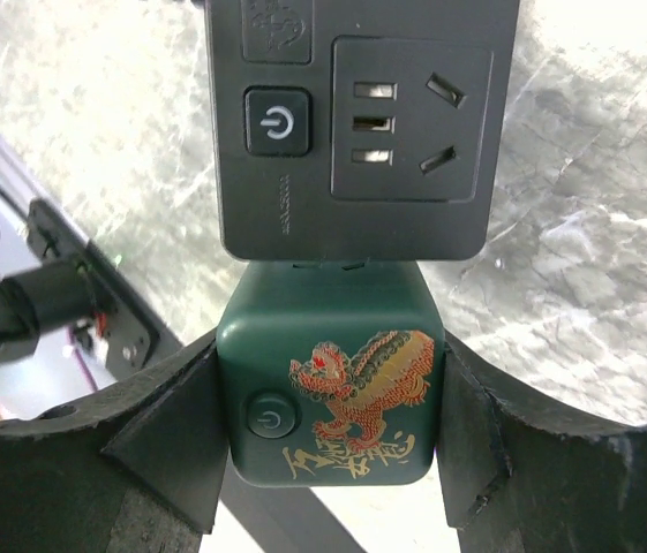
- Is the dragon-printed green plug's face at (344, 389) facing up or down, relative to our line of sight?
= Down
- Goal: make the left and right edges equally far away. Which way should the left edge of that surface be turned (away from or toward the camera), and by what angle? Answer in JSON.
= {"turn": "toward", "degrees": 2}
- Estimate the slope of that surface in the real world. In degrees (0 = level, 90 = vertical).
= 31°
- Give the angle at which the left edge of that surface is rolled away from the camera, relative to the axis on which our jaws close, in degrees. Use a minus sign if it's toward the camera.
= 1
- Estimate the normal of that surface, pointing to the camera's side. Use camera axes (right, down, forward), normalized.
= x=-0.08, y=0.30, z=-0.95
